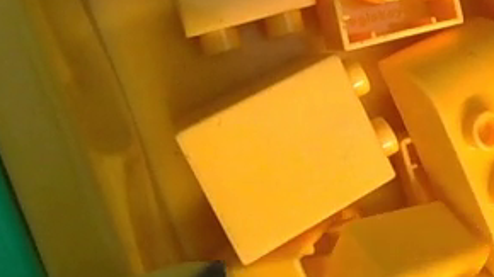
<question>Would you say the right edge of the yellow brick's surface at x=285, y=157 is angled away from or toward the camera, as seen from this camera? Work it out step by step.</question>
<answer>Normal (right, down, forward): [0.10, 0.11, -0.99]
Result: Away from the camera.</answer>
